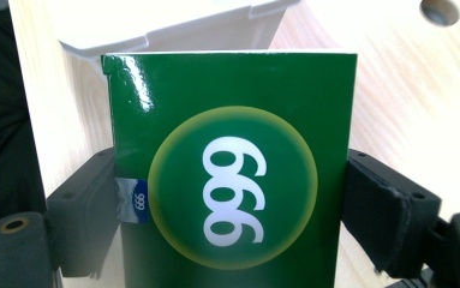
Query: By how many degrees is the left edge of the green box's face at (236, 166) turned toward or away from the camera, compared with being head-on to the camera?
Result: 6° toward
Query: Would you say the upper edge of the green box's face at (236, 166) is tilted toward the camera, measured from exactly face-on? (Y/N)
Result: Y
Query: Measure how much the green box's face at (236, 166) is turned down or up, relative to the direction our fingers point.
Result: 8° up
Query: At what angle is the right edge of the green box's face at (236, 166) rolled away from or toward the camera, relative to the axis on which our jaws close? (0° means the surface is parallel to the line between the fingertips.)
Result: 1° toward
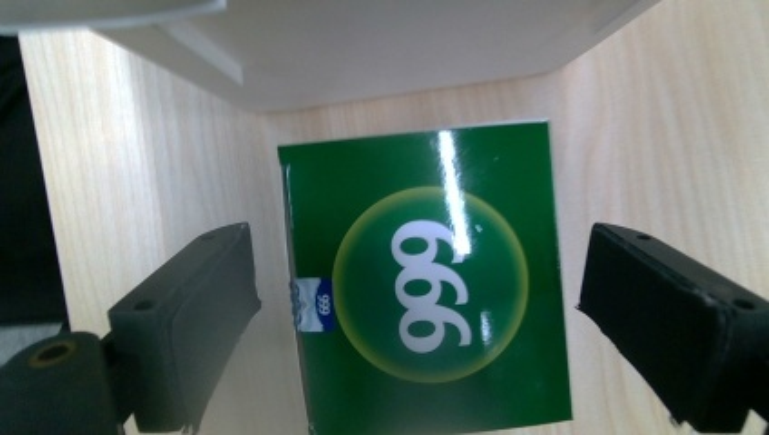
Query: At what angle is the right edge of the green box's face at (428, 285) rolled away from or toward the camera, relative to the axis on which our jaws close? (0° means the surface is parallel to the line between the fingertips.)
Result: 1° toward
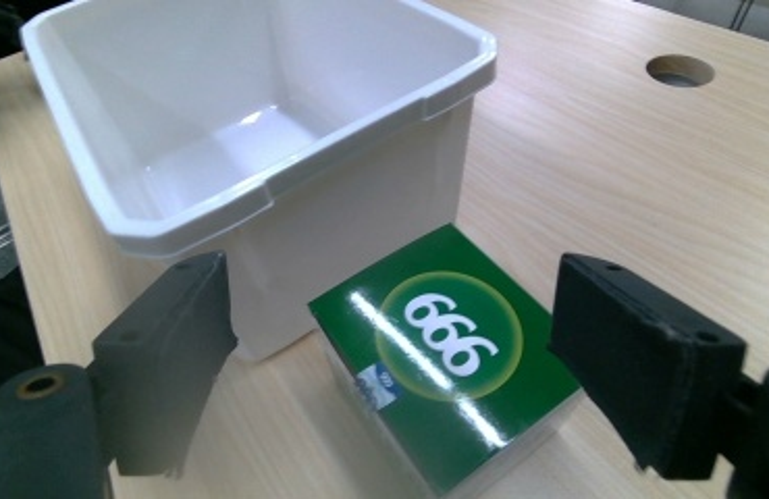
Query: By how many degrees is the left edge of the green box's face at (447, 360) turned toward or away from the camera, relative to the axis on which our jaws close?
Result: 7° away
